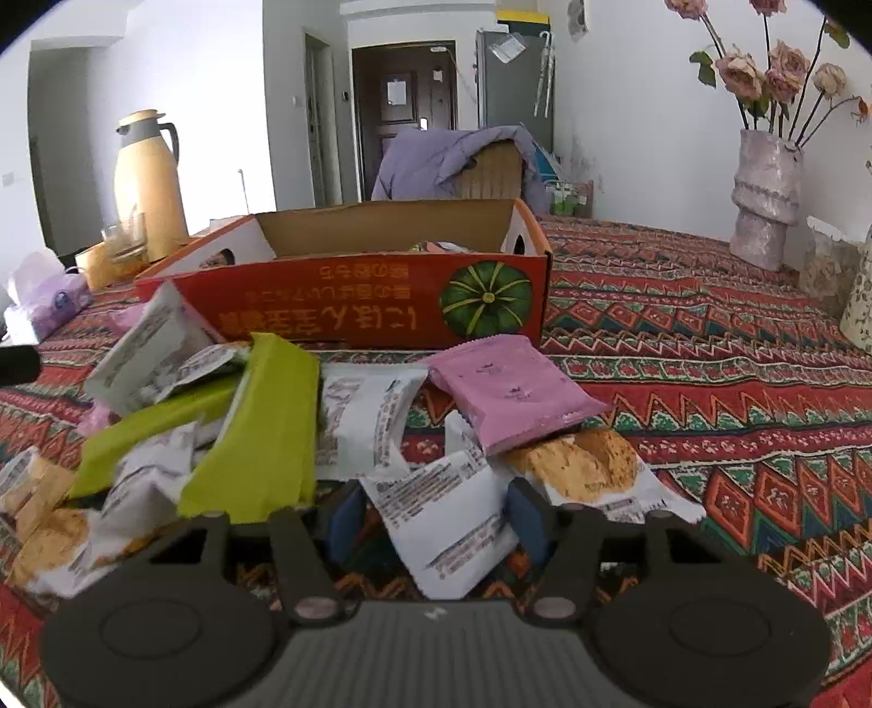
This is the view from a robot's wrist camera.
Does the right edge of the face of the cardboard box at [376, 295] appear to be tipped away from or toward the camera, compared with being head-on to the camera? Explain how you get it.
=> Normal (right, down, forward): x=-0.08, y=0.55, z=-0.83
Result: toward
